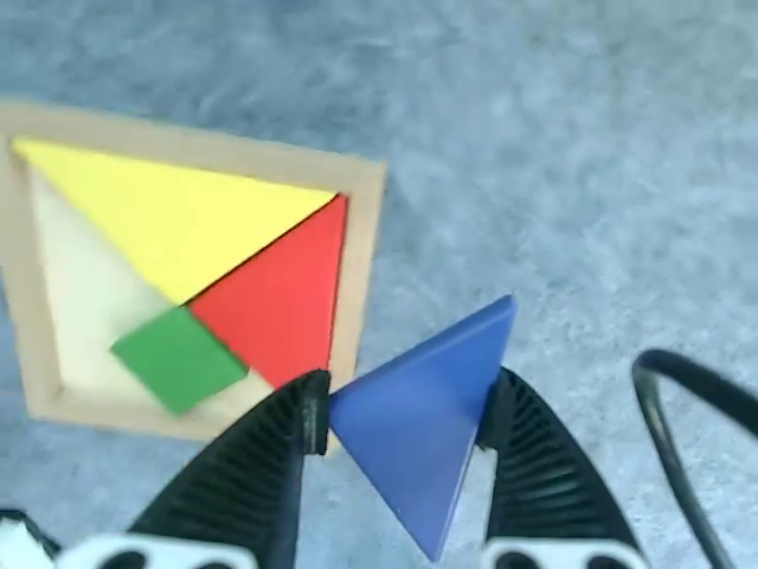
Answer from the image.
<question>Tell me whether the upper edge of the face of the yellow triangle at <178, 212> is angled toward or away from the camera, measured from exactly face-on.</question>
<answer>Toward</answer>
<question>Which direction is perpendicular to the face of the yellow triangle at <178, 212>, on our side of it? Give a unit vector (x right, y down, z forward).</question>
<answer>[-0.04, 0.44, -0.90]</answer>
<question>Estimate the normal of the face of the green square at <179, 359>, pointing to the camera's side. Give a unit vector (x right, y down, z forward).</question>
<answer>[-0.05, 0.45, -0.89]</answer>
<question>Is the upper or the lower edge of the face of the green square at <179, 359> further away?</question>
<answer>Lower</answer>
